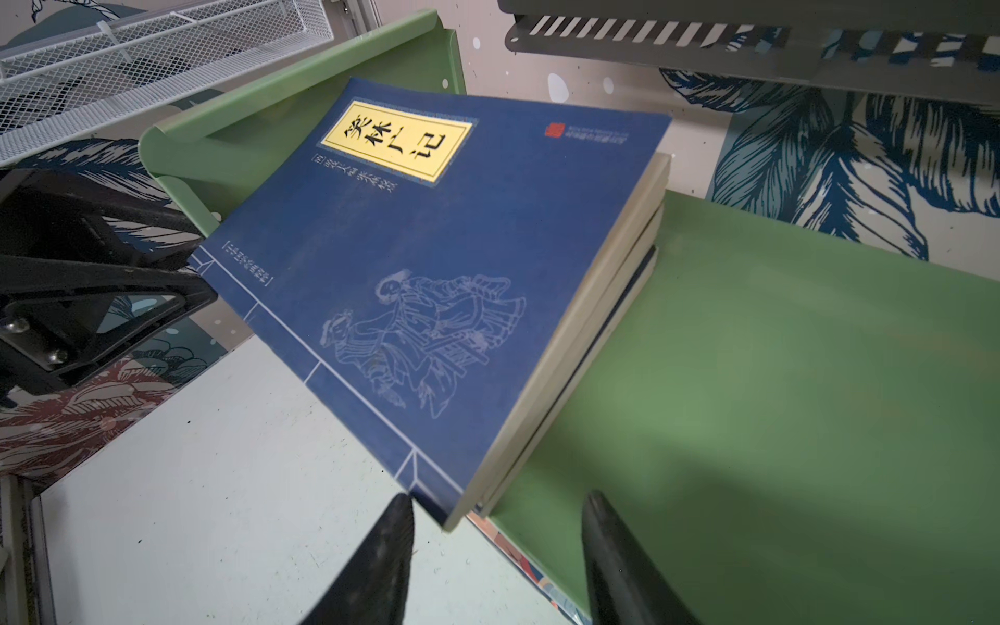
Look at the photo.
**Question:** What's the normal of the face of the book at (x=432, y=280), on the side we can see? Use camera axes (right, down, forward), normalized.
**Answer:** x=-0.31, y=-0.41, z=-0.86

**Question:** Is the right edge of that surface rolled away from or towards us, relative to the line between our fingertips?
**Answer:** towards

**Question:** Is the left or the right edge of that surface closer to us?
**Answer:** right

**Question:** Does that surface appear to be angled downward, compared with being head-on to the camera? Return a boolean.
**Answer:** false

